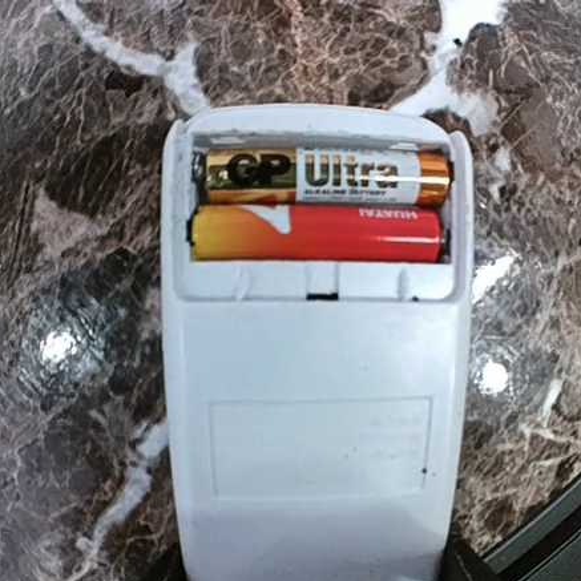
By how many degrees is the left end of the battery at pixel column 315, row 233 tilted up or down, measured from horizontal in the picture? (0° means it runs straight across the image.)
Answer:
2° up.
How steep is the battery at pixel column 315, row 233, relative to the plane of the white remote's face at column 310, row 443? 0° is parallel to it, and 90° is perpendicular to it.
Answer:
1°.
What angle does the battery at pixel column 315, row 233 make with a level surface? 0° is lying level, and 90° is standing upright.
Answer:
1°.
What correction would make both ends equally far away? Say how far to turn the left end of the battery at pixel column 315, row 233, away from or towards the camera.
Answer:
Turn it 5° away from the camera.
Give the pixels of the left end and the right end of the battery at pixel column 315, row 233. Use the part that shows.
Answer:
column 189, row 232 and column 442, row 239
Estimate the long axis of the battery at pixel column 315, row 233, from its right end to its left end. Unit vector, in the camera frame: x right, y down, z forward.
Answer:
(-1.00, -0.02, -0.03)
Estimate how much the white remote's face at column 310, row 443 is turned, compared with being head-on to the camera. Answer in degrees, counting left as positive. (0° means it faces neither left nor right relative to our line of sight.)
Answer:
-5
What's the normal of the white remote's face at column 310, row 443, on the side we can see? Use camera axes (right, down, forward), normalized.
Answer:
(0.05, -0.01, -1.00)
